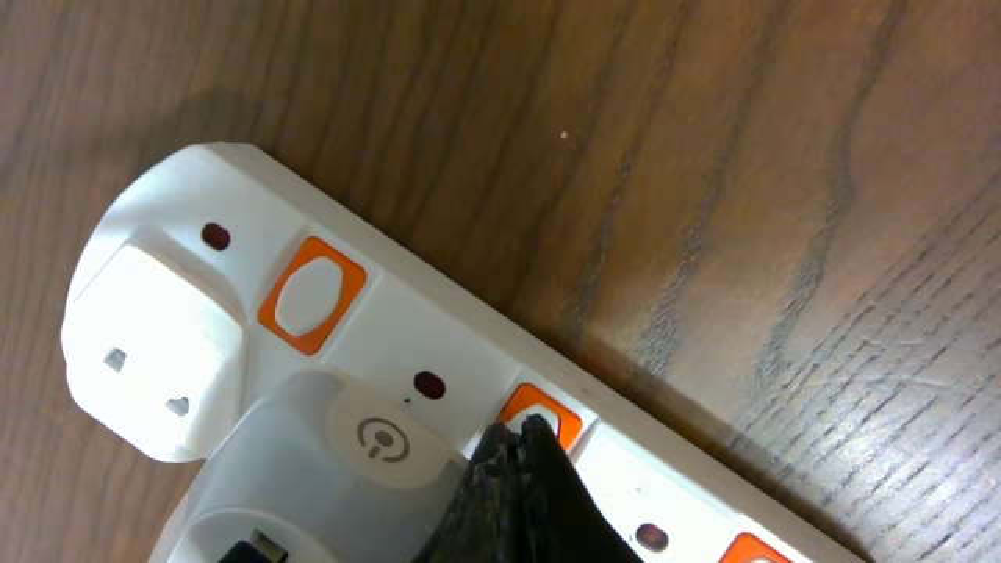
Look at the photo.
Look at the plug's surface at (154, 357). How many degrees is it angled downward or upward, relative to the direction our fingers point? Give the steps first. Normal (right, down, forward): (-0.15, 0.24, -0.96)
Fingers: (0.00, -0.42, 0.91)
Result: 11 degrees upward
